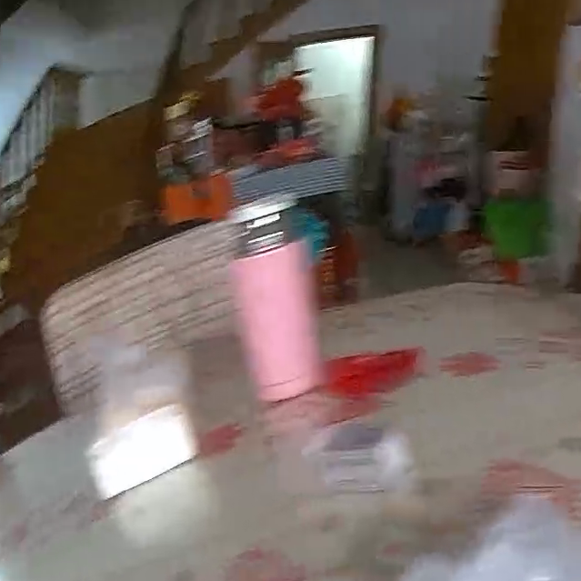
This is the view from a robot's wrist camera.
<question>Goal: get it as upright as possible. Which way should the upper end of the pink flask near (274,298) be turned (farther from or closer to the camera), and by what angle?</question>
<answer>turn it closer to the camera by 3°</answer>
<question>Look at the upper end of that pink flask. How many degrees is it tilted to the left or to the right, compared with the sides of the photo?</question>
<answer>to the left by 6°</answer>
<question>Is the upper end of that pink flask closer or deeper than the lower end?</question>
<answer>closer</answer>
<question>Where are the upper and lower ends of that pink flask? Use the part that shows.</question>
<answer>(267,198) and (288,398)</answer>
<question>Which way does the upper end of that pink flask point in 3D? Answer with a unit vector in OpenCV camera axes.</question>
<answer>x=-0.15, y=-0.97, z=-0.21</answer>
